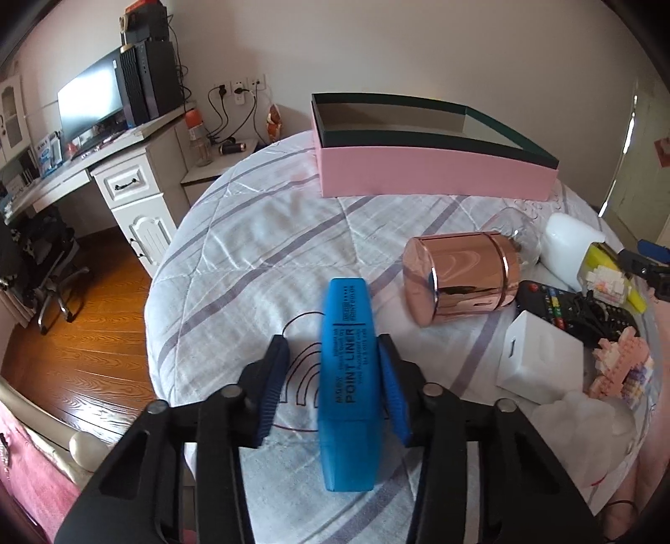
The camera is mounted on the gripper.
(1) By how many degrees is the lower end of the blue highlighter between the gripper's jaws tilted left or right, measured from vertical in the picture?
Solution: 2 degrees right
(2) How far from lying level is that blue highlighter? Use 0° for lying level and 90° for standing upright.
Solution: 3 degrees
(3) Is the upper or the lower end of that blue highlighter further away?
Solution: The upper end
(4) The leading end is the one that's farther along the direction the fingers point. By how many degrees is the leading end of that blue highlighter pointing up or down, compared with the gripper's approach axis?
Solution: 29 degrees up
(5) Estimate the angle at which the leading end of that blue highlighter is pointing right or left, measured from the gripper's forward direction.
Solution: 1 degree right
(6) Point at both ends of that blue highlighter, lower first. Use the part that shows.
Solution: (353, 491) and (346, 278)
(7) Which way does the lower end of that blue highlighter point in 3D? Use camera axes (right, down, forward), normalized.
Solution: (0.01, 0.69, -0.72)
